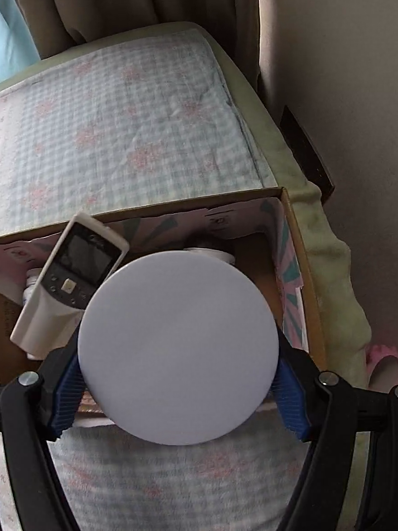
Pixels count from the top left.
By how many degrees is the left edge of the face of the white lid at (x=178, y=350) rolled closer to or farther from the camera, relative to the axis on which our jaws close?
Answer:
Farther by 3 deg
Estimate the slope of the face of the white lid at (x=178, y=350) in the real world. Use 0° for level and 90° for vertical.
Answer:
7 deg
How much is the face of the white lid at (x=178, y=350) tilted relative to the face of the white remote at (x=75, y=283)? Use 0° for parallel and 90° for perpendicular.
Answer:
29 deg
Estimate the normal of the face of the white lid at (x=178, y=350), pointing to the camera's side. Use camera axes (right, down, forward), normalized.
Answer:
(0.03, -0.16, -0.99)
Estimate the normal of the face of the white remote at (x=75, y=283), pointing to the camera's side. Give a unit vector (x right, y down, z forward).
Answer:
(0.25, 0.29, -0.92)
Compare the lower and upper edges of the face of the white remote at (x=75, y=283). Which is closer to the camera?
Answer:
Upper
